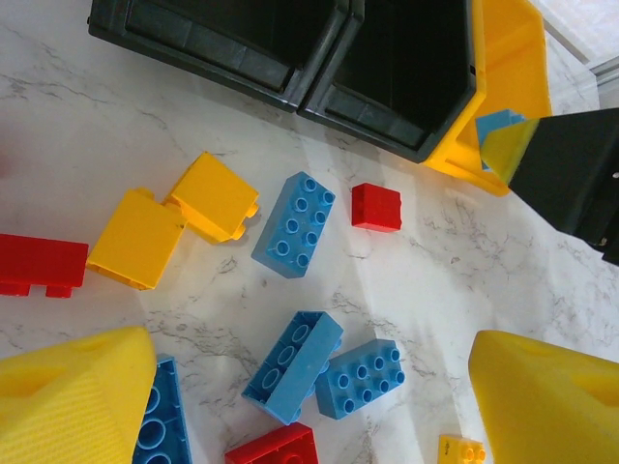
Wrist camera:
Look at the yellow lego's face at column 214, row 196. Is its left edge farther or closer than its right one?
Closer.
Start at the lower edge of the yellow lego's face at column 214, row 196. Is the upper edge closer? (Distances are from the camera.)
No.
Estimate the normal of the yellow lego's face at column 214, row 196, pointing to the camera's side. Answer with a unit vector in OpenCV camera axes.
(0.55, -0.16, -0.82)
